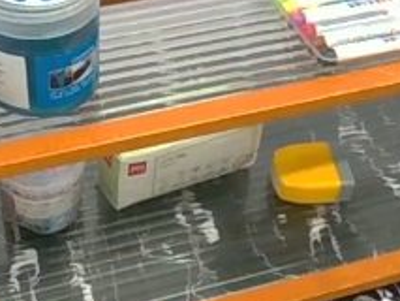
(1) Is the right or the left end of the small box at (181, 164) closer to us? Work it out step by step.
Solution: Ends: right (264, 141); left (100, 187)
Axis, left to right (right, down, forward): (0.88, -0.24, 0.41)
Result: left
